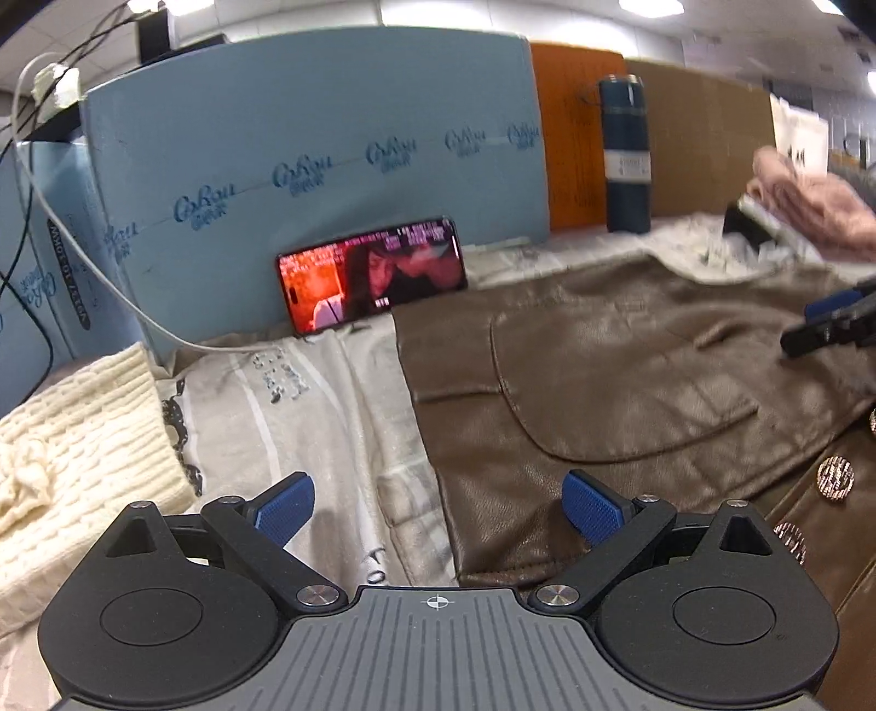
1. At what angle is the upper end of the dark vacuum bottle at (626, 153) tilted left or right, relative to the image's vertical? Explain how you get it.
Ends: upper (619, 75); lower (628, 233)
Result: 4° left.
